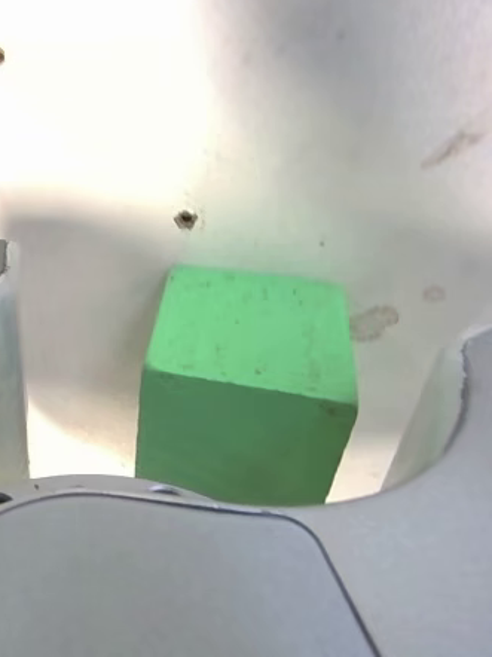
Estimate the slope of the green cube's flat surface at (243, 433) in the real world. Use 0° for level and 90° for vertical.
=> 6 deg
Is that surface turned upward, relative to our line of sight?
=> Nope
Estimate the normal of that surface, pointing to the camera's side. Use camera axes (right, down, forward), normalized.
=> (-0.03, 0.52, -0.85)
